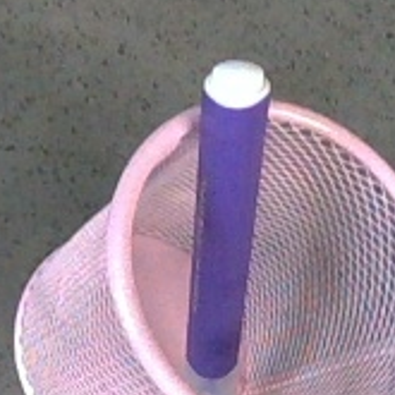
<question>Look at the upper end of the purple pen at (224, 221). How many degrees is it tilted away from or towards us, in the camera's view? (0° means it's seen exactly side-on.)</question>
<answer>towards us by 37 degrees</answer>
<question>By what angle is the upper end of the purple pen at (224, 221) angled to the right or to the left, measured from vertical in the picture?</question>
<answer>to the right by 7 degrees</answer>
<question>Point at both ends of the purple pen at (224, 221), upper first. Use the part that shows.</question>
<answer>(243, 61) and (204, 381)</answer>
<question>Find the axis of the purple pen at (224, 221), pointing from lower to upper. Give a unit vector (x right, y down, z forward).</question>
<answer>[0.08, -0.81, -0.57]</answer>
